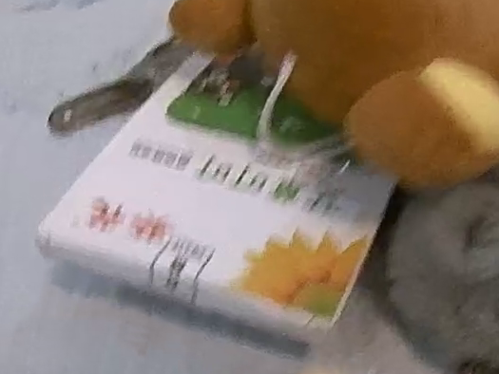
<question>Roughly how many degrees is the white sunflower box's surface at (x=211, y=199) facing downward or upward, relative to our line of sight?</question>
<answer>up by 45°</answer>
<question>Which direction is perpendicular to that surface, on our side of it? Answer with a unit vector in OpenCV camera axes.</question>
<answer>(0.01, -0.73, -0.69)</answer>
